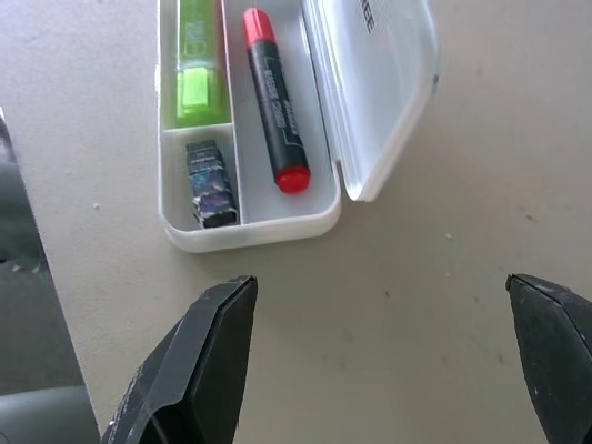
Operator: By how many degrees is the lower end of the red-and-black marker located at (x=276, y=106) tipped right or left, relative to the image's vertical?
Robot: right by 13 deg
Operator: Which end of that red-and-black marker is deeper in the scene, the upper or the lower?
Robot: upper
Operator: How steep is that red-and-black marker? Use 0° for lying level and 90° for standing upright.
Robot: 1 deg
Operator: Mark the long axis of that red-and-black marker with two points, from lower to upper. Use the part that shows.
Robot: (x=295, y=193) and (x=253, y=8)
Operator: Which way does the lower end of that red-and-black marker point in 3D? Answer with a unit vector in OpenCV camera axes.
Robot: [0.19, 0.86, -0.48]
